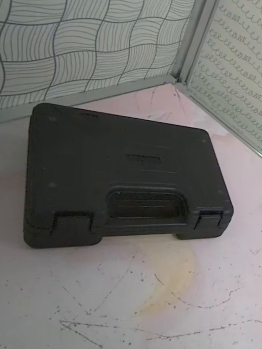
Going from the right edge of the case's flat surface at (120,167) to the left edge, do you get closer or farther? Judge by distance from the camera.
Closer.
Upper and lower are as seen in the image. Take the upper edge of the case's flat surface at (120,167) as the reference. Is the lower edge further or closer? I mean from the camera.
Closer.
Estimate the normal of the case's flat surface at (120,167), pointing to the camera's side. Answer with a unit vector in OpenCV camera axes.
[0.20, -0.68, -0.70]
